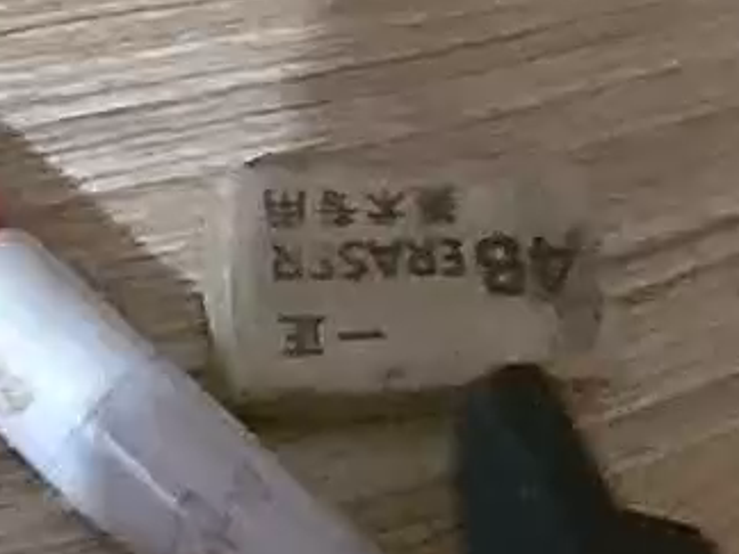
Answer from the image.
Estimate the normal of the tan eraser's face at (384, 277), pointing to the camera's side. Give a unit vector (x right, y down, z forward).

x=0.27, y=-0.39, z=-0.88

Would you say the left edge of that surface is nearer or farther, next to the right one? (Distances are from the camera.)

nearer

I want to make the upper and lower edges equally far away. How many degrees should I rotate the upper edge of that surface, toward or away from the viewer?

turn it toward the viewer by 24 degrees

